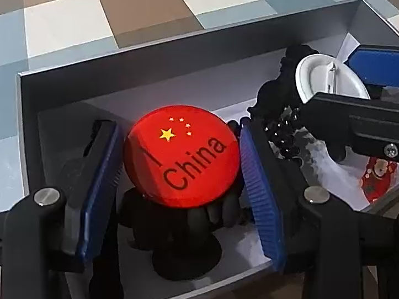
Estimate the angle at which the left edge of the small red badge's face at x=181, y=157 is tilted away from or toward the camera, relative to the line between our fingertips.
Toward the camera by 2°
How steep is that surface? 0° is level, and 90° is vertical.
9°
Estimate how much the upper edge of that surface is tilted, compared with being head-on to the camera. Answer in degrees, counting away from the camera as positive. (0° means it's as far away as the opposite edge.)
20
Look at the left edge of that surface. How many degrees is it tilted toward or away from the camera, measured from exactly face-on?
Toward the camera by 3°
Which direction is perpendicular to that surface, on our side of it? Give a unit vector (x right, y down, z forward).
[0.09, -0.36, -0.93]
